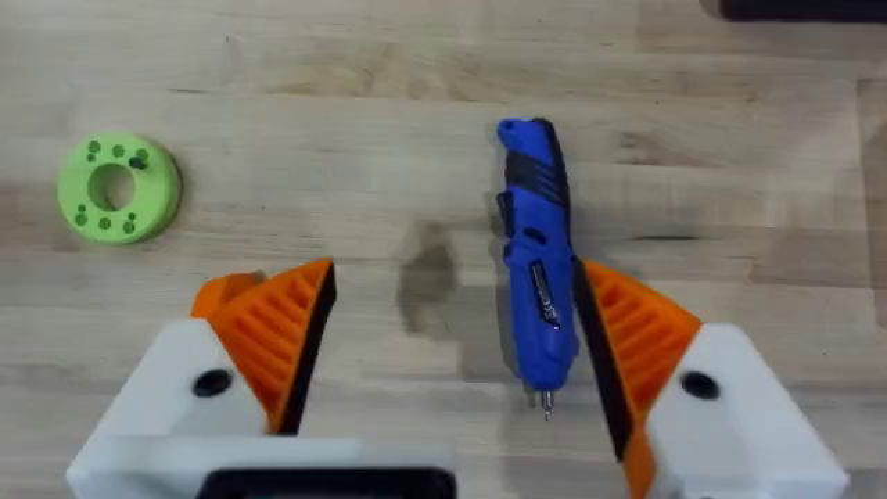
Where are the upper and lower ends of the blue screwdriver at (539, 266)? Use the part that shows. (531, 116) and (548, 420)
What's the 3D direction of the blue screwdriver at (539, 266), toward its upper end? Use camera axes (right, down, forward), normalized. x=-0.04, y=-1.00, z=0.05
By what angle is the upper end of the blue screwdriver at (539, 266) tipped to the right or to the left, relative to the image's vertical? To the left by 3°.
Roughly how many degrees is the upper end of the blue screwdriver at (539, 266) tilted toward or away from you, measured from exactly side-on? Away from me by 1°.
